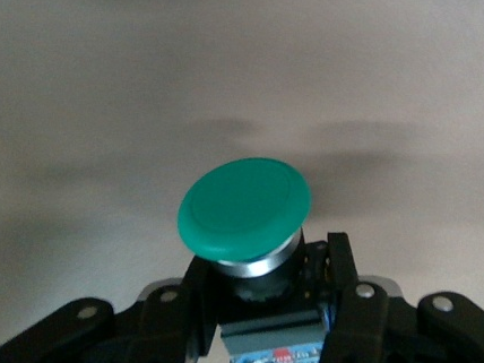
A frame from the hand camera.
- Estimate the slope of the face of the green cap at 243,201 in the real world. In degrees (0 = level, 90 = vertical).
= 82°.
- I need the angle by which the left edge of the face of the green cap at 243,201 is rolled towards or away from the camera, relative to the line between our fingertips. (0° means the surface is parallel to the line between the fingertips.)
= Away by 5°.
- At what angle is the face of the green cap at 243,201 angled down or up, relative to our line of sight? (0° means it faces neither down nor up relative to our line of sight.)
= Up by 43°.
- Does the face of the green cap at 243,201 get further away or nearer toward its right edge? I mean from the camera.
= Nearer.
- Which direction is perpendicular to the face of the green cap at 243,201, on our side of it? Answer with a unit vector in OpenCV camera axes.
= (-0.18, -0.70, -0.69)
